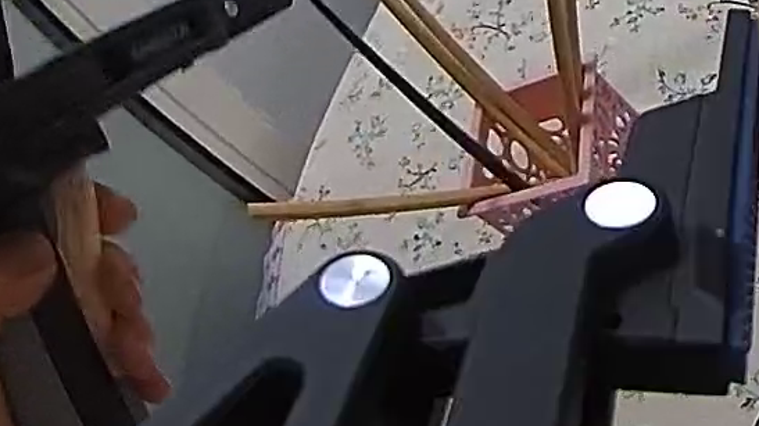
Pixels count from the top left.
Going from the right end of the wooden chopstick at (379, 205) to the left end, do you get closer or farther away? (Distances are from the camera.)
Closer.
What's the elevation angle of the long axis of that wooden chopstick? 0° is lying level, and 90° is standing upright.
51 degrees.
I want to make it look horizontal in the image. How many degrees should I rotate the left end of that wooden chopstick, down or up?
Turn it up by 5 degrees.
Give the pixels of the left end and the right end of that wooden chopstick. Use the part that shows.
(249, 213) and (510, 191)
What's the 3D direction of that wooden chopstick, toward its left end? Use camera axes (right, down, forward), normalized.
x=-0.94, y=0.12, z=-0.32
